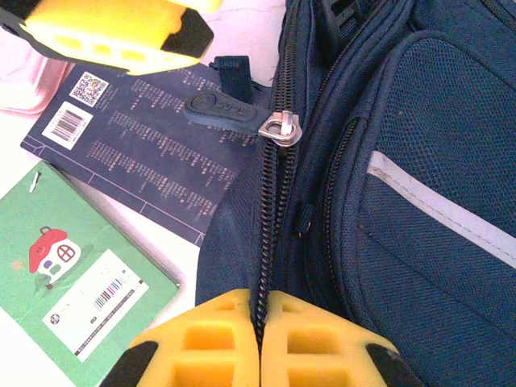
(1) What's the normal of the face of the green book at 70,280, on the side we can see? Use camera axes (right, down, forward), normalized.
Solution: [0.01, -0.23, -0.97]
